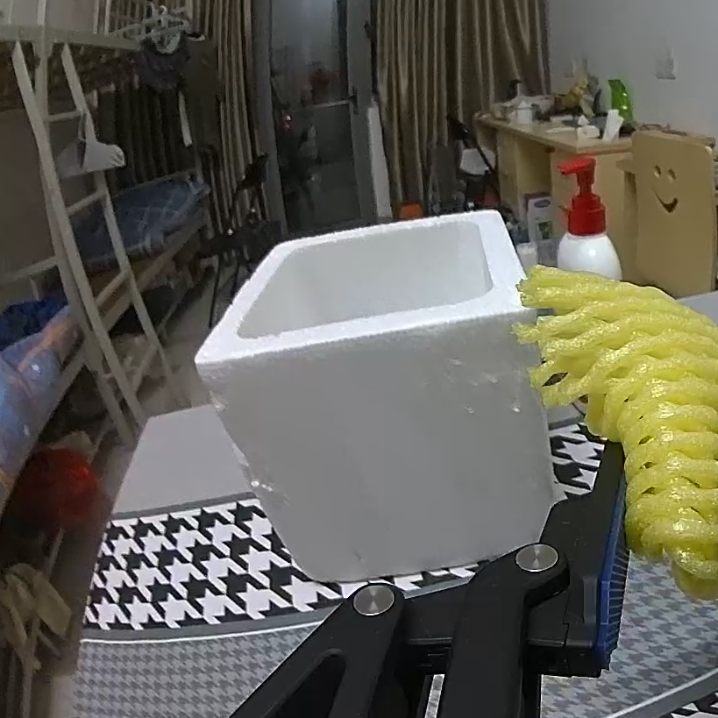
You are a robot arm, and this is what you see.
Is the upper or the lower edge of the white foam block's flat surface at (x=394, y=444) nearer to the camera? upper
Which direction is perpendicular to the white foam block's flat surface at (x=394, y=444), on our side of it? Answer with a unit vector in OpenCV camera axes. x=-0.11, y=0.49, z=-0.86
